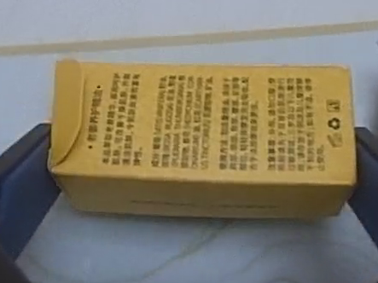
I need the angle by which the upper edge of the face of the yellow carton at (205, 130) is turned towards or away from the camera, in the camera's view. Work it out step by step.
Normal (right, down, forward): x=-0.05, y=-0.39, z=-0.92
Result: 24° away from the camera
